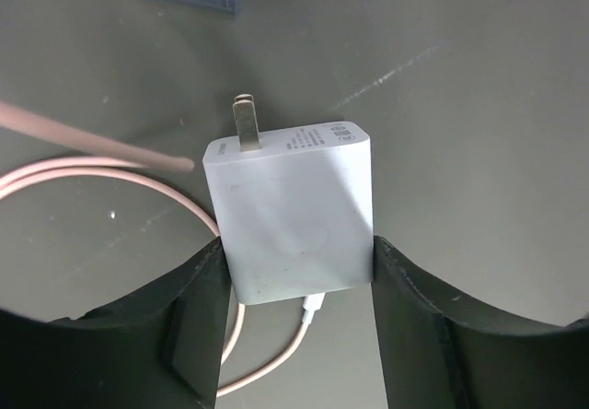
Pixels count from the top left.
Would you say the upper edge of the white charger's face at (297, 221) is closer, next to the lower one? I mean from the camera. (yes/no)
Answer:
Yes
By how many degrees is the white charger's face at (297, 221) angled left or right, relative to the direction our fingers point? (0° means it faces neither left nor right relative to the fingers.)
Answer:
Right by 7°
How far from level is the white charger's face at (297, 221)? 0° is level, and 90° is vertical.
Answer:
3°
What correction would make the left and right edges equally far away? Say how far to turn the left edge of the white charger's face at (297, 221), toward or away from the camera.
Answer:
Turn it away from the camera by 6°
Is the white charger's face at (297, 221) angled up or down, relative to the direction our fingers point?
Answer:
Up
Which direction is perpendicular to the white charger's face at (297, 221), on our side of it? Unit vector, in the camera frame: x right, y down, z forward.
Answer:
(0.08, 0.40, -0.91)
